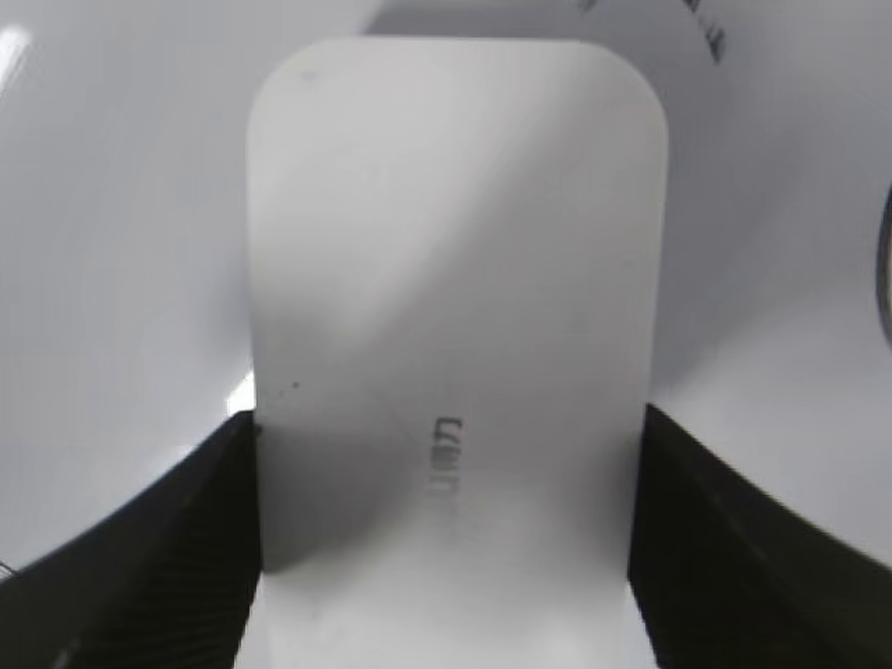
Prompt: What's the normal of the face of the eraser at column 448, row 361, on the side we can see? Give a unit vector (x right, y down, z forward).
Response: (0.01, 0.21, -0.98)

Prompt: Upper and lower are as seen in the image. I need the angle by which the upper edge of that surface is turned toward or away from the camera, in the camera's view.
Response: 14° toward.

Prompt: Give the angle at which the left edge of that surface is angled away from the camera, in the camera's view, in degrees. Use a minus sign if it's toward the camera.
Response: -1

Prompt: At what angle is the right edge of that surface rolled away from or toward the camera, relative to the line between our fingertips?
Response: 1° toward.

